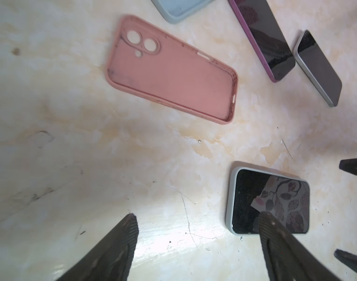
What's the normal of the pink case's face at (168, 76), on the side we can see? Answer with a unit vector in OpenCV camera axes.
(0.31, -0.10, -0.95)
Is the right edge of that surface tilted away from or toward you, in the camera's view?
away
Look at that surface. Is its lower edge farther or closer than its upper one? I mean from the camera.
closer
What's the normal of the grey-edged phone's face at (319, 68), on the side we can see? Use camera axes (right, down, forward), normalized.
(0.31, -0.07, -0.95)
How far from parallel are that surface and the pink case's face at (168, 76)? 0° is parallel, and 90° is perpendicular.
2°
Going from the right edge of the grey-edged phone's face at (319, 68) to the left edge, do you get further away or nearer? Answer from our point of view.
nearer
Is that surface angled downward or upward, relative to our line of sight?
up
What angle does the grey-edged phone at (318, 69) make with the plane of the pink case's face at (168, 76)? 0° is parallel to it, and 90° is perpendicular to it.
2°
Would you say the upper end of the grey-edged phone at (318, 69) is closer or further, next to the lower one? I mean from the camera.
closer
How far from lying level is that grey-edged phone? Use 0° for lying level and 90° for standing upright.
1°
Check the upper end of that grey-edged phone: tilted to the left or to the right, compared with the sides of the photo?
left
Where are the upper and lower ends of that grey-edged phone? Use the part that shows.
(298, 36) and (339, 104)
